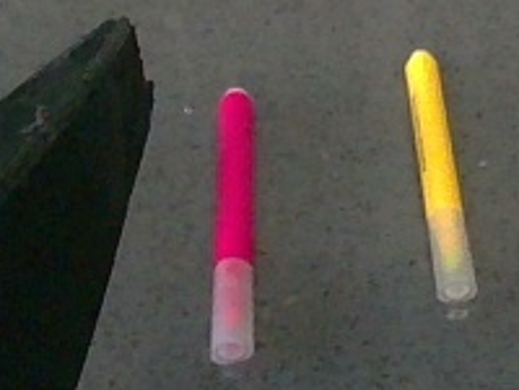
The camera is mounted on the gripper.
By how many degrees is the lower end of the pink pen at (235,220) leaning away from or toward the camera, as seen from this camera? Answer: toward by 40°
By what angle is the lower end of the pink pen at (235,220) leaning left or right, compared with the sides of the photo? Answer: left by 1°
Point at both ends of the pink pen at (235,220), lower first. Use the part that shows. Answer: (232,363) and (237,89)
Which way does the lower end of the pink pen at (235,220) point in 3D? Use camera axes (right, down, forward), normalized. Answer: [0.02, 0.76, -0.65]
